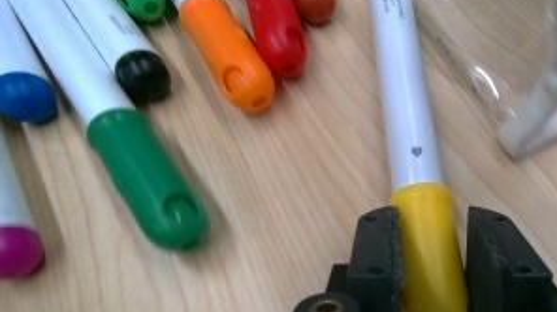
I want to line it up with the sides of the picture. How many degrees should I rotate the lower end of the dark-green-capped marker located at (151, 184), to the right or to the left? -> Turn it left by 34°.
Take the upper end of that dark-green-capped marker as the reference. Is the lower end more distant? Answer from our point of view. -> No.
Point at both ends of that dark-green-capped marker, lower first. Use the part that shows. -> (193, 247) and (104, 113)
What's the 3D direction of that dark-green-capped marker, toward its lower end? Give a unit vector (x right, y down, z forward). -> (0.52, 0.67, -0.52)
